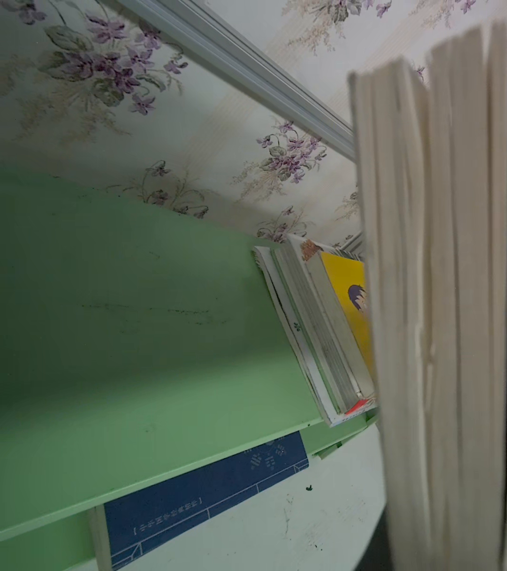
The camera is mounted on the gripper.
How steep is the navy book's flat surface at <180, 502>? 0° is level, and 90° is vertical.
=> 5 degrees
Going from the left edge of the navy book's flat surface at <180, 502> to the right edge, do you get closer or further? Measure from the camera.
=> further
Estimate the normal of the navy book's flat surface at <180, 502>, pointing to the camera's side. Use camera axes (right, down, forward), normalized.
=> x=0.58, y=-0.50, z=-0.64
